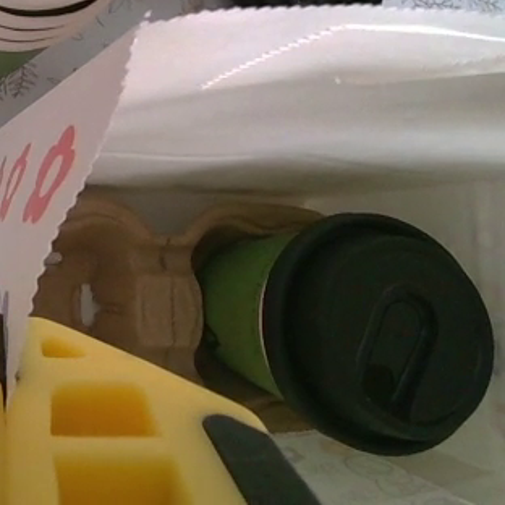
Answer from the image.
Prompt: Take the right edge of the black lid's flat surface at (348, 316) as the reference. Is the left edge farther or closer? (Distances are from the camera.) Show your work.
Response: Normal (right, down, forward): x=0.33, y=0.03, z=-0.94
Result: Closer.

